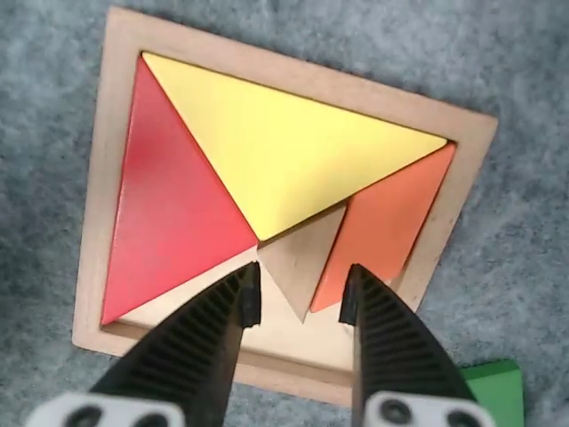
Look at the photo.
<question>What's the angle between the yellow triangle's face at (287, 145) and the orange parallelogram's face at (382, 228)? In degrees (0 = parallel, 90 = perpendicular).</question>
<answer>0 degrees</answer>
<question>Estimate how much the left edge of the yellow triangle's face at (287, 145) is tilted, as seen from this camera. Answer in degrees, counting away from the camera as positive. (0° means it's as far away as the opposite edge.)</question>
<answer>0</answer>
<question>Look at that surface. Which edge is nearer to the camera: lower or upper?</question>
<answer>upper</answer>
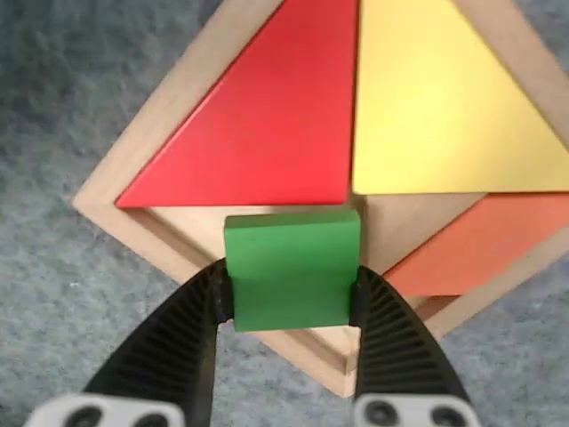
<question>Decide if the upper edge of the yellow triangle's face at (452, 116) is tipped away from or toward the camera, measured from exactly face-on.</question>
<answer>toward</answer>
